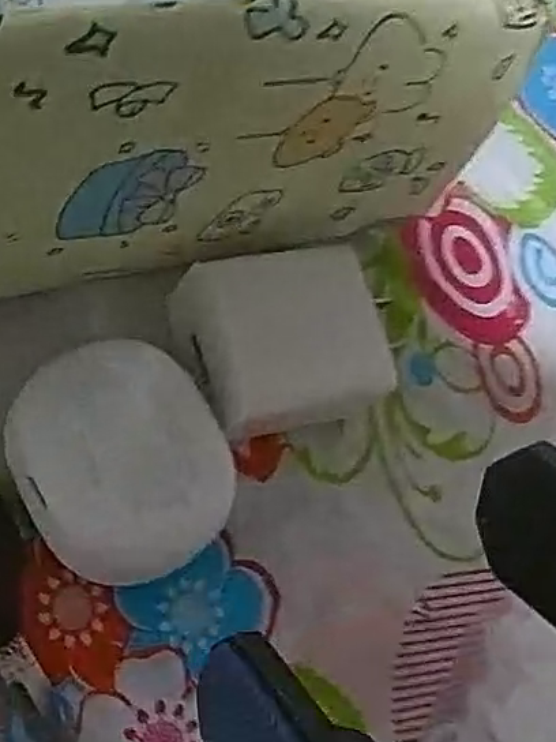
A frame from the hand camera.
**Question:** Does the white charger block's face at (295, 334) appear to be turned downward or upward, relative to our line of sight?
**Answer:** Up.

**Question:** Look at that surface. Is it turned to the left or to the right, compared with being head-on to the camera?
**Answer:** Right.

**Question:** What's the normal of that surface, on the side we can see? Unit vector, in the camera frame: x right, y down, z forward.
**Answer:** (0.40, -0.31, -0.86)

